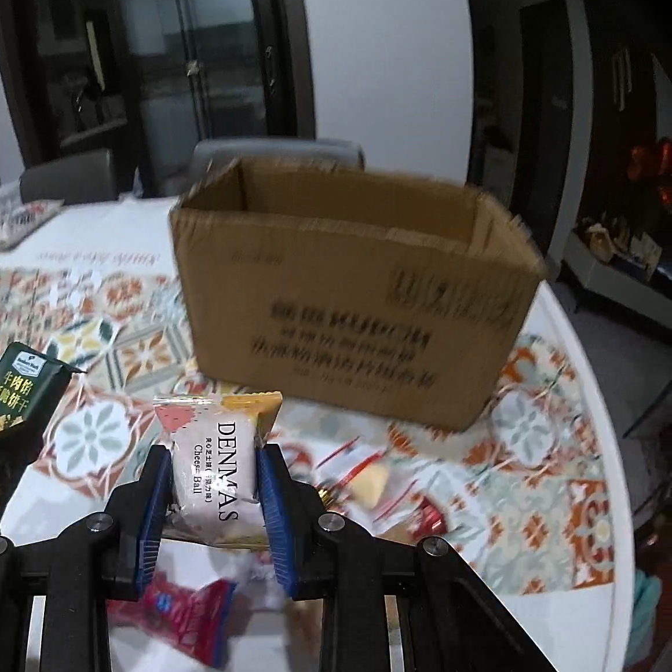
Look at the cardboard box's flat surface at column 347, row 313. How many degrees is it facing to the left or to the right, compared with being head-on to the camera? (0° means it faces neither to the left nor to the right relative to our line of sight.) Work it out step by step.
Normal (right, down, forward): (-0.15, 0.65, -0.75)
Result: To the left by 8°.
